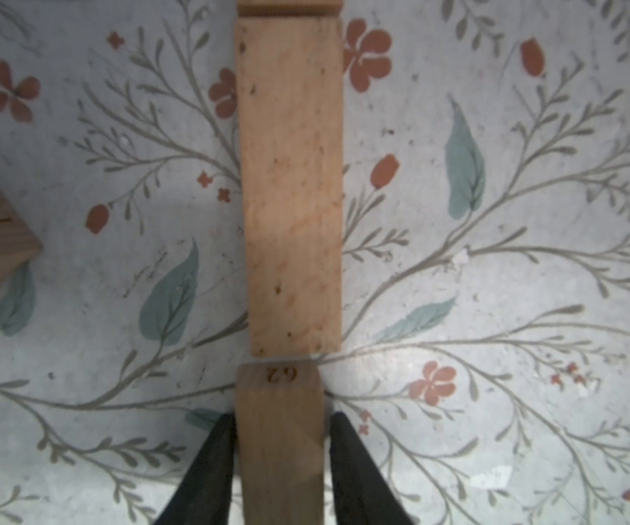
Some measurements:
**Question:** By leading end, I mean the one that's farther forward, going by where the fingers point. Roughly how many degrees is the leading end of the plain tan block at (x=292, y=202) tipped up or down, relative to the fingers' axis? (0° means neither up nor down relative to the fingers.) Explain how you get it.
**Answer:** Ends: upper (x=290, y=15); lower (x=294, y=356)
Axis, lower to upper (right, down, forward): (0.00, -0.98, -0.20)
Fingers: (-0.11, -0.45, 0.88)
Result: 74 deg up

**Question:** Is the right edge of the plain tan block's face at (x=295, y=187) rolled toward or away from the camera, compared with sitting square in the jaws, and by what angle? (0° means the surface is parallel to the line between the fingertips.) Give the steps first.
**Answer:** Normal (right, down, forward): (0.20, 0.19, -0.96)
Line between the fingertips: (0.99, 0.00, 0.12)
Result: 5 deg away

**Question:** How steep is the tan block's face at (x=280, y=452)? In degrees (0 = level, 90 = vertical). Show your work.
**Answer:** Normal (right, down, forward): (0.16, 0.14, -0.98)
Up: (0.16, 0.19, -0.97)
Result: 3 deg

